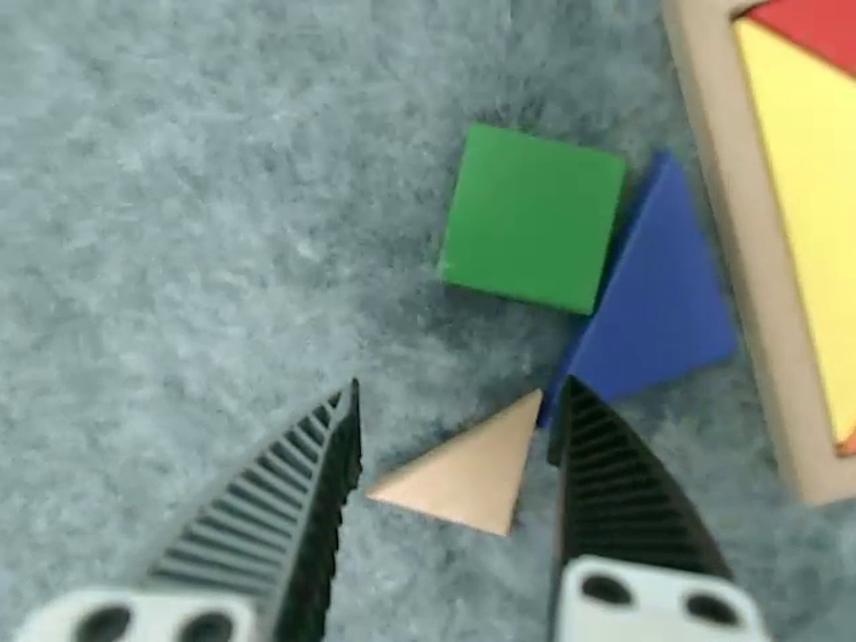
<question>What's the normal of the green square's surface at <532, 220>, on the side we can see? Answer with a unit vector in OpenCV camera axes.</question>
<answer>x=-0.01, y=0.05, z=-1.00</answer>
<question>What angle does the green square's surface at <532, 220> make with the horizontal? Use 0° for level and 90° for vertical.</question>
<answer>3 degrees</answer>
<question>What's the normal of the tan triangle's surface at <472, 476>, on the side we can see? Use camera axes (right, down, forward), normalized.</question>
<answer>x=-0.13, y=0.03, z=-0.99</answer>
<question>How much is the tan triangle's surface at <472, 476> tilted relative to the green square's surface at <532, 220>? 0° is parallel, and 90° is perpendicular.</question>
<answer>7 degrees</answer>
